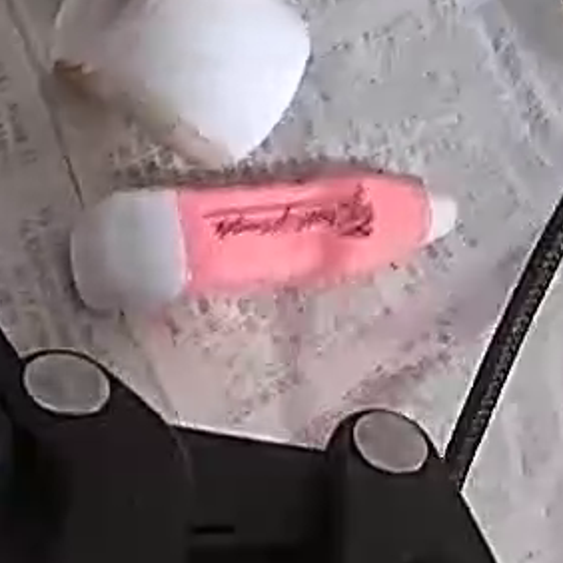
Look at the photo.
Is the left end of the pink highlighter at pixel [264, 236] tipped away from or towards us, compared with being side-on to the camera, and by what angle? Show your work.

Ends: left [71, 266]; right [453, 196]
Axis, right to left (right, down, forward): x=-0.69, y=0.10, z=-0.72
Result: towards by 47 deg

